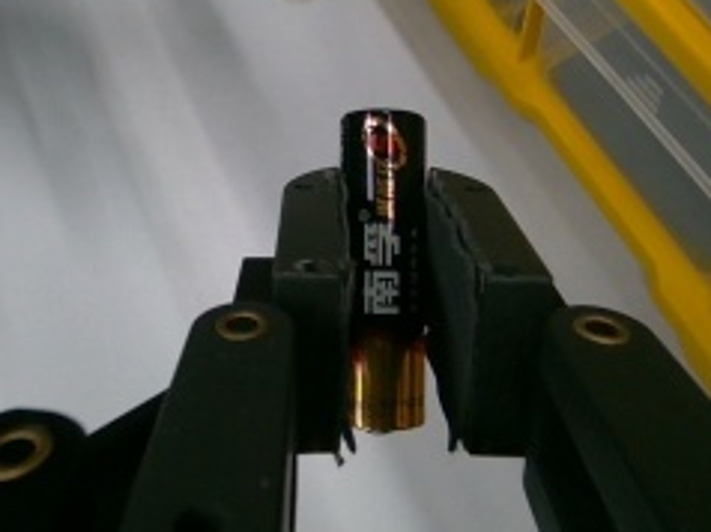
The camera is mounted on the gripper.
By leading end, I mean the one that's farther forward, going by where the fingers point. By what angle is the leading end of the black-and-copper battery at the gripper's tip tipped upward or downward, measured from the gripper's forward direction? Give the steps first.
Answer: Ends: upper [384, 110]; lower [389, 431]
Axis, lower to upper (right, down, forward): [0.00, -1.00, 0.09]
Fingers: [-0.06, -0.43, 0.90]
Result: 60° upward
